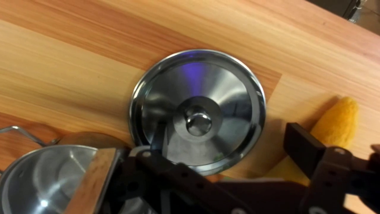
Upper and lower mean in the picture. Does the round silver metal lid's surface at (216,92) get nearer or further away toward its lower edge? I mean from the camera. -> Further away.
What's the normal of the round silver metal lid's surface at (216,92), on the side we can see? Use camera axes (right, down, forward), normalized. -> [0.06, 0.33, -0.94]
